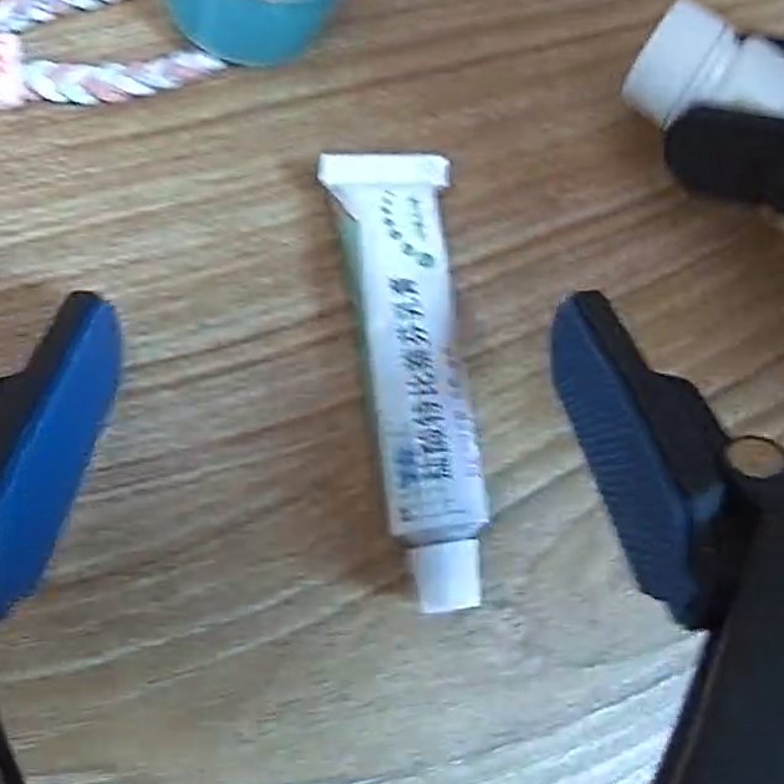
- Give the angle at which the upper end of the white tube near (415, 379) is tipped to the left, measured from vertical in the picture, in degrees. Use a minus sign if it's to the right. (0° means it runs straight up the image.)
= 9
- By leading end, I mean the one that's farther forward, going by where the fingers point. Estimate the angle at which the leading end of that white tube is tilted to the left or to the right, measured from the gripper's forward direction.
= 7 degrees left.
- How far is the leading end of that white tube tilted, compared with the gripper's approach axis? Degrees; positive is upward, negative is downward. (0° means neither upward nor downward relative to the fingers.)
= 36
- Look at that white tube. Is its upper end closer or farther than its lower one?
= Farther.
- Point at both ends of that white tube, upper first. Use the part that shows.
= (376, 144) and (452, 612)
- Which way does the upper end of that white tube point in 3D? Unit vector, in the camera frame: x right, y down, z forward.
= [-0.14, -0.94, 0.30]
